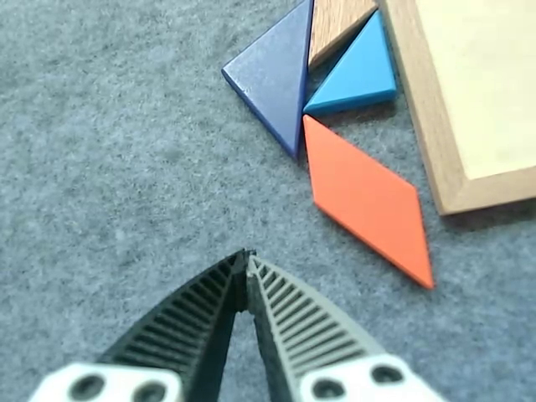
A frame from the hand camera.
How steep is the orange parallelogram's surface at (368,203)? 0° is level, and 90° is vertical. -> 0 degrees
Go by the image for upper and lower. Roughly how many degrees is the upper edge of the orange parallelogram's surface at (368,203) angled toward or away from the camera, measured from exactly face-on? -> 8 degrees away
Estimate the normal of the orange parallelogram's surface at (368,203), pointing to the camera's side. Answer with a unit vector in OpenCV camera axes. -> [-0.21, -0.14, -0.97]
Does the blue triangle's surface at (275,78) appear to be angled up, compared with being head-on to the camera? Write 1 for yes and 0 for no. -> 1
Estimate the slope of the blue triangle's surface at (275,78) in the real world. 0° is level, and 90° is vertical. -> 1 degree
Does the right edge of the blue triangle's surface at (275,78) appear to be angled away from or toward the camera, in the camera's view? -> Toward
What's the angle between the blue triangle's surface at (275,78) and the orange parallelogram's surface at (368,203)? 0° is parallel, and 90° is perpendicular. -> 1 degree
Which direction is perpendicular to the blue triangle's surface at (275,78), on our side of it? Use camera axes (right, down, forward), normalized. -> [-0.20, -0.14, -0.97]
